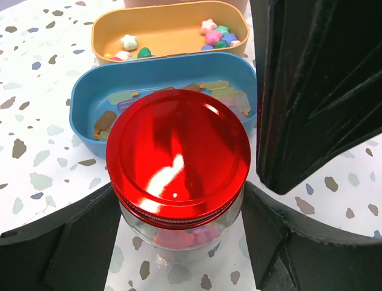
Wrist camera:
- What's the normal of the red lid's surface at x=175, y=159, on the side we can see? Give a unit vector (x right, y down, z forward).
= (0.02, -0.46, -0.89)
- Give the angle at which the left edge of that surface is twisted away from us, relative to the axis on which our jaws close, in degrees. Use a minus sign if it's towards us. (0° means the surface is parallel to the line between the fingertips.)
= -1
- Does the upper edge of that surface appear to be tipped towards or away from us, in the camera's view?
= Away
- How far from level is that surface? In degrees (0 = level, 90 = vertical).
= 3°
